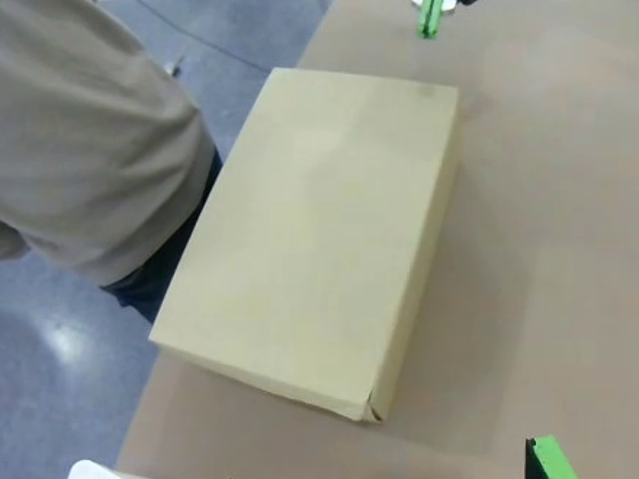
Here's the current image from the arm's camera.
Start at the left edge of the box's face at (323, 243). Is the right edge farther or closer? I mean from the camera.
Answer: Closer
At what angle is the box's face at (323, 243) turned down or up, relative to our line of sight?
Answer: 27° up
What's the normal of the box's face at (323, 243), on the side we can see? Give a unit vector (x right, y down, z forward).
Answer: [-0.20, -0.46, -0.87]
